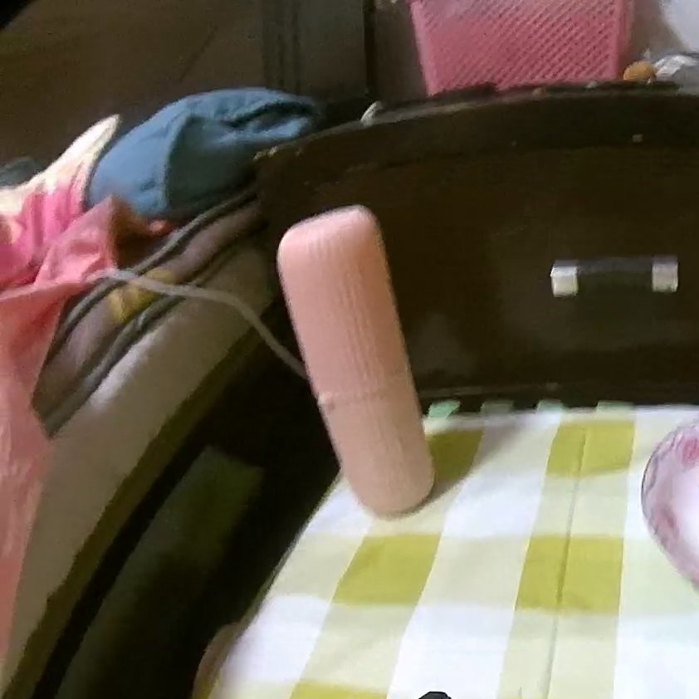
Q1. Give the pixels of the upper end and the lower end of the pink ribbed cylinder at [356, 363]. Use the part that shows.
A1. [320, 214] and [403, 512]

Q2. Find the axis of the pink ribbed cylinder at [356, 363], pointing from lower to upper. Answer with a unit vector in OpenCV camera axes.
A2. x=-0.28, y=-0.89, z=-0.35

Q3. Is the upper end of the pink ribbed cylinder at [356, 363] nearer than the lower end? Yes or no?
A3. yes

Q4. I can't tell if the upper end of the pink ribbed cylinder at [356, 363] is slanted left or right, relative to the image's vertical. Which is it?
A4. left

